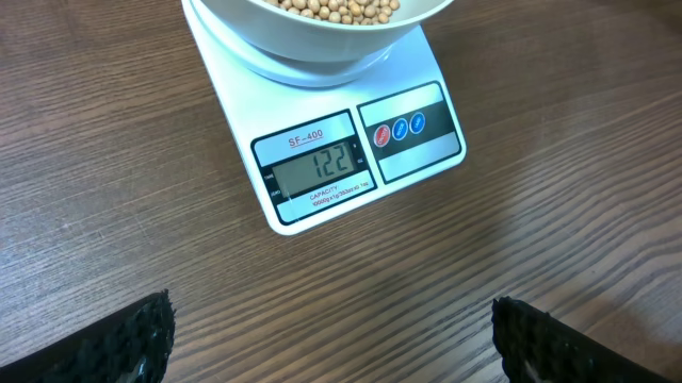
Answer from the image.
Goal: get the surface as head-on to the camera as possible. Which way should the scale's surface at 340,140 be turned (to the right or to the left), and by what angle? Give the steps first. Normal (right, down, forward): [0.30, -0.04, -0.95]
Result: Turn it to the left by 18°
